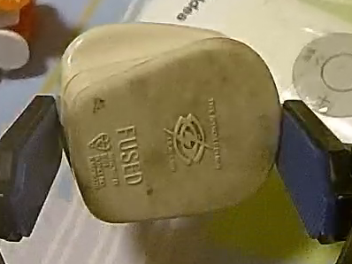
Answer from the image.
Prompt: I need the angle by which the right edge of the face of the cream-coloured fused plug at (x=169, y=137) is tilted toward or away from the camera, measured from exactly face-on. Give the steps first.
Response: Normal (right, down, forward): (0.14, 0.38, -0.91)
Result: 8 degrees away.

